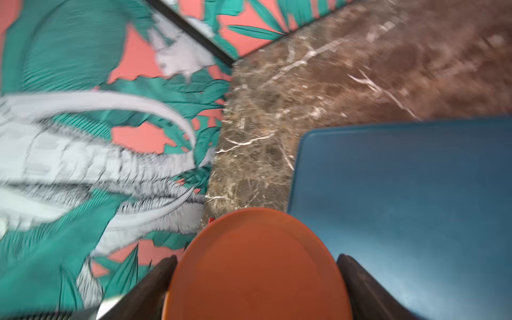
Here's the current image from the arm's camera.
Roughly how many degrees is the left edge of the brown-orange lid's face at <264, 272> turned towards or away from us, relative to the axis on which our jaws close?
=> 0°
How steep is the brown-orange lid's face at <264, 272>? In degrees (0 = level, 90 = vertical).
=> 43°
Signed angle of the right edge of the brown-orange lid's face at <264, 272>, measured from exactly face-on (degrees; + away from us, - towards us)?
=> 3
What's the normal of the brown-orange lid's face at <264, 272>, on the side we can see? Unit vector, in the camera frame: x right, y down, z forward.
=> x=0.00, y=-0.46, z=-0.89
